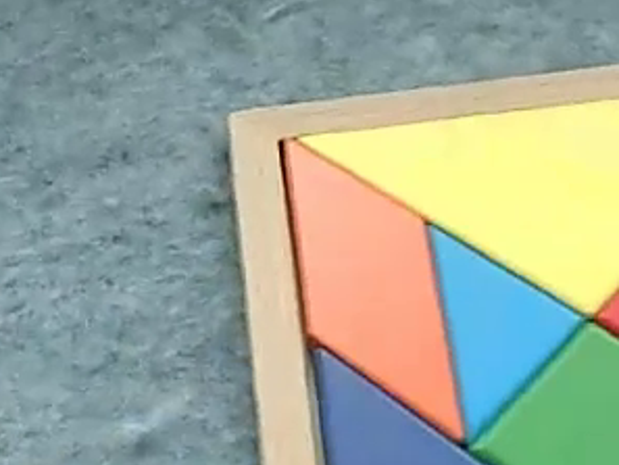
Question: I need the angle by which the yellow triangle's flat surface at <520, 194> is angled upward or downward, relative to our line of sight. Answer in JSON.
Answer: {"direction": "up", "degrees": 33}

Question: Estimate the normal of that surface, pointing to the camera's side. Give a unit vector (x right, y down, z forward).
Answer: [0.07, -0.51, -0.86]

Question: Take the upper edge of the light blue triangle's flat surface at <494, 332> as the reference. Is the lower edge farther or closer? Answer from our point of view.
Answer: closer

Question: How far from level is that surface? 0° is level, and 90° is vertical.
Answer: 0 degrees

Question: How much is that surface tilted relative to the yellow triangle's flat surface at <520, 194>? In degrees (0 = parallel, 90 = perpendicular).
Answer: 1 degree

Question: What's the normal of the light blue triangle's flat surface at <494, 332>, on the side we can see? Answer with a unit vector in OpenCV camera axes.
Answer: [0.07, -0.50, -0.86]

